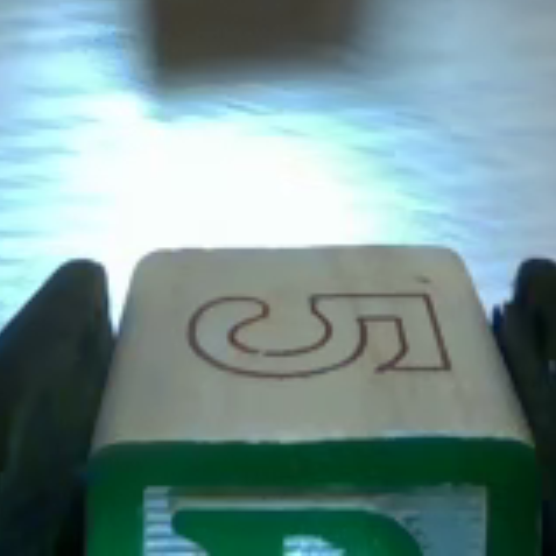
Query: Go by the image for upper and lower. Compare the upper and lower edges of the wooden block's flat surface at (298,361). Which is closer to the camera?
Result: the lower edge
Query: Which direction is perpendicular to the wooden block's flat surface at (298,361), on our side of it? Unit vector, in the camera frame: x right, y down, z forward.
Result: (-0.02, -0.88, -0.48)
